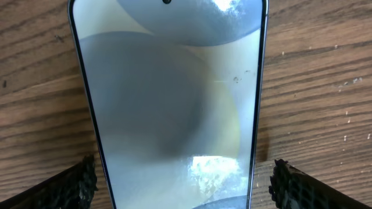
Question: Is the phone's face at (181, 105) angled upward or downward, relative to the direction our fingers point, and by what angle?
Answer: 7° up

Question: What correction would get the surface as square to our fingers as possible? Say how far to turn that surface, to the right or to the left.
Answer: turn it 1° left

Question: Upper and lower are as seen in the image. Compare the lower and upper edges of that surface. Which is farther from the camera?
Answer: lower

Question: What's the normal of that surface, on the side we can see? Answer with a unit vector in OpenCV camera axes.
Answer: x=0.02, y=0.33, z=-0.94

